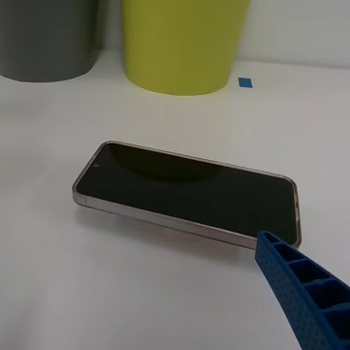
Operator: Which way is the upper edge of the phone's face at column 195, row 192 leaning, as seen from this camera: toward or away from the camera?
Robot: away
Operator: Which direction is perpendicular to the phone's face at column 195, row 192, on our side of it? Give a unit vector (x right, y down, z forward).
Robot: x=0.11, y=-0.79, z=-0.60
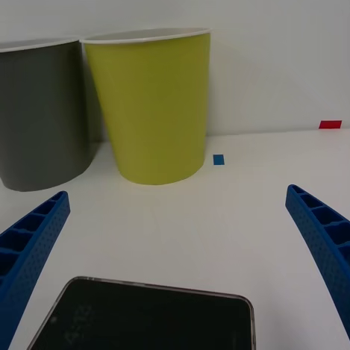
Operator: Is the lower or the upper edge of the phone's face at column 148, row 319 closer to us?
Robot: the lower edge
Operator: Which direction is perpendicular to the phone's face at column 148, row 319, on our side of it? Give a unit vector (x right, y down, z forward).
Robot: x=-0.08, y=-0.84, z=-0.54
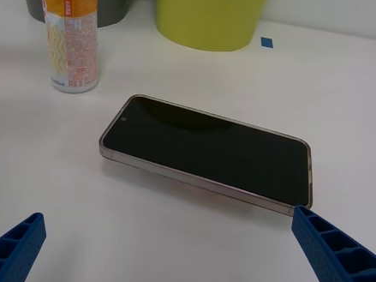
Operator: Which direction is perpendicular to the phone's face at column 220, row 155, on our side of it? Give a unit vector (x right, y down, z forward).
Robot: x=0.15, y=-0.73, z=-0.66
